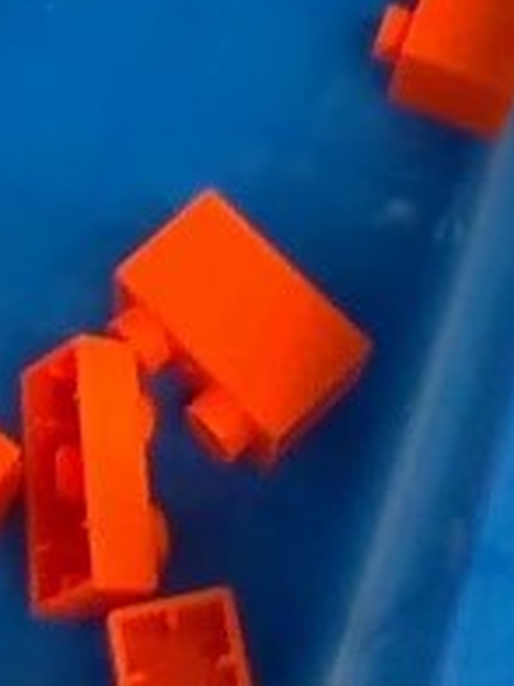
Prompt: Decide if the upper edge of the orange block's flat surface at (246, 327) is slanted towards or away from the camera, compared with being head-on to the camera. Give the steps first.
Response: Normal (right, down, forward): [0.10, -0.38, -0.92]
Result: away

